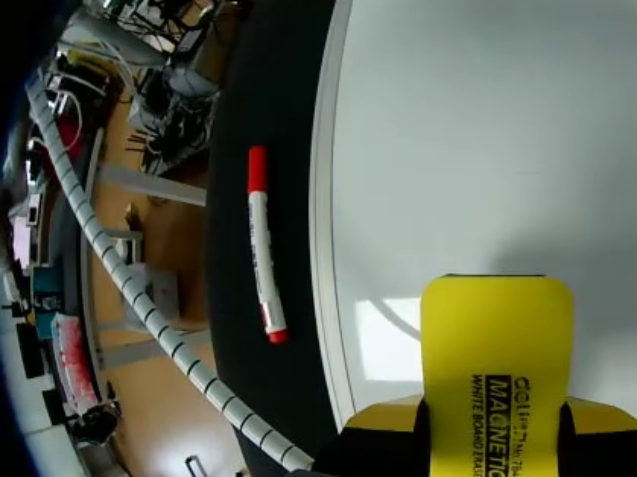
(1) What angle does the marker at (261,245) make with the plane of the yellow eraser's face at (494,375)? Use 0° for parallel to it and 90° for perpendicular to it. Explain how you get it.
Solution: Ends: upper (257,146); lower (278,343)
Axis, lower to upper (right, down, forward): (-0.15, -0.97, 0.21)
Other normal: (-0.52, -0.13, -0.85)
Result: 2 deg
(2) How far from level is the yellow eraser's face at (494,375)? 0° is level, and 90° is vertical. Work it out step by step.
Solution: Normal (right, down, forward): (-0.52, -0.13, -0.85)
Up: (-0.54, -0.09, -0.84)
Result: 3 deg
